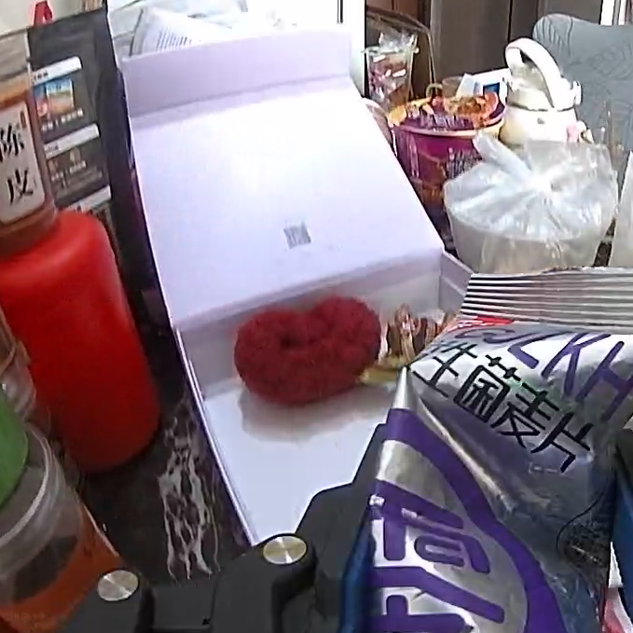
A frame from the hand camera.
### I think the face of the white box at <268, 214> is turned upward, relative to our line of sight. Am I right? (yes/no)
yes

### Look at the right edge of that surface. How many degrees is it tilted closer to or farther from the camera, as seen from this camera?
farther from the camera by 1°

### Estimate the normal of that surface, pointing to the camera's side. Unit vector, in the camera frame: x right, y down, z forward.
x=0.07, y=-0.46, z=-0.88

